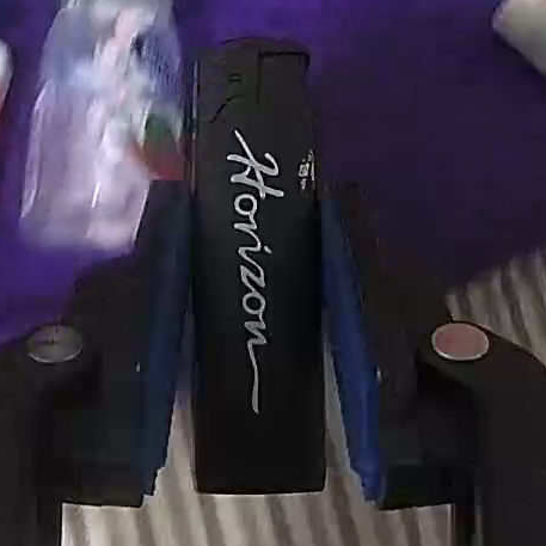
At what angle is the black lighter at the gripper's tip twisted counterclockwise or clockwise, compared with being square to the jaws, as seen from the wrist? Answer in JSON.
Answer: {"direction": "CCW", "degrees": 1}
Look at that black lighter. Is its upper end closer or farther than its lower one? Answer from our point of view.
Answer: Farther.
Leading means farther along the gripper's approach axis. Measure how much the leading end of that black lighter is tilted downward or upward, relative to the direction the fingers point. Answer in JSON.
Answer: {"direction": "up", "degrees": 46}
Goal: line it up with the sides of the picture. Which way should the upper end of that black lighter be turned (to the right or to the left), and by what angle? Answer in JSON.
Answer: {"turn": "right", "degrees": 1}
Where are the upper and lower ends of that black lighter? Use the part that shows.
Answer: (x=254, y=40) and (x=259, y=492)
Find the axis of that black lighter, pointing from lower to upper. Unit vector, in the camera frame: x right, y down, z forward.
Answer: (-0.02, -0.99, 0.15)
